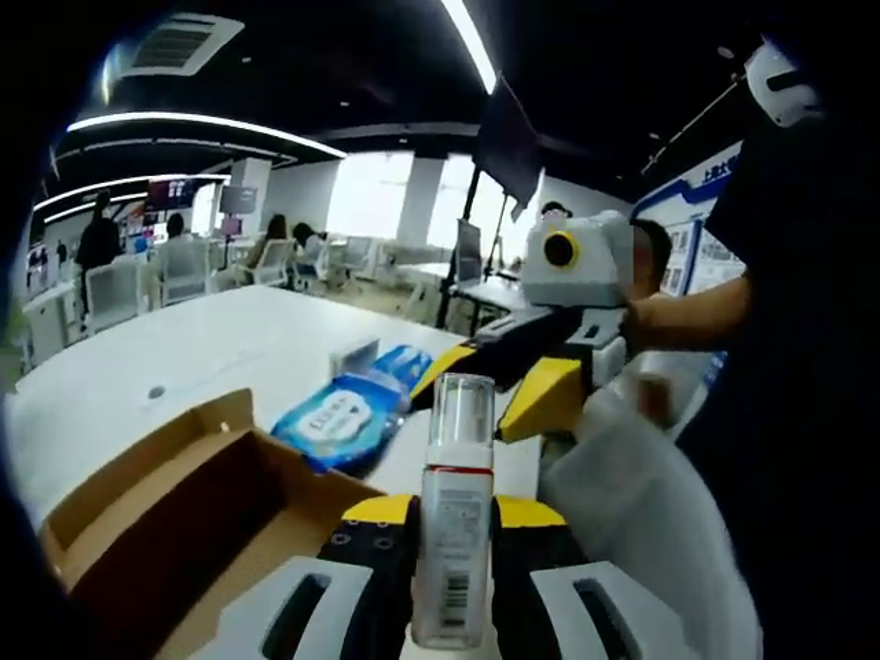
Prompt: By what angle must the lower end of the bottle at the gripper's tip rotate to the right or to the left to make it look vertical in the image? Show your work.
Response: Ends: lower (444,649); upper (466,374)
Result: Turn it 5 degrees right

